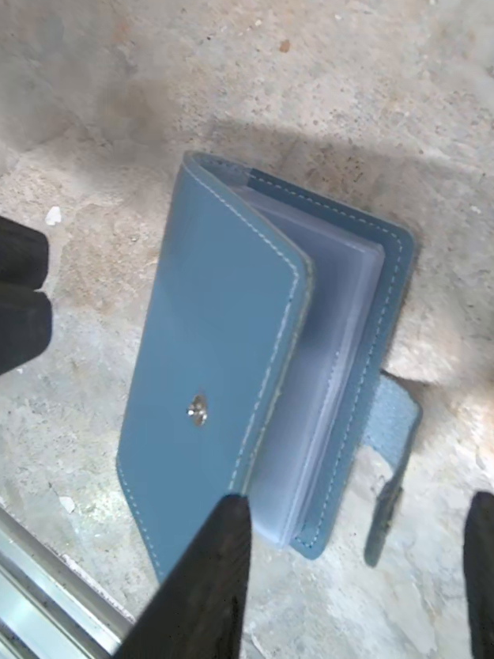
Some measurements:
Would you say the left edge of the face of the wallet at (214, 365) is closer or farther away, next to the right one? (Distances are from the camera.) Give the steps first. Normal (right, down, forward): [-0.85, 0.03, -0.53]
Result: Farther away
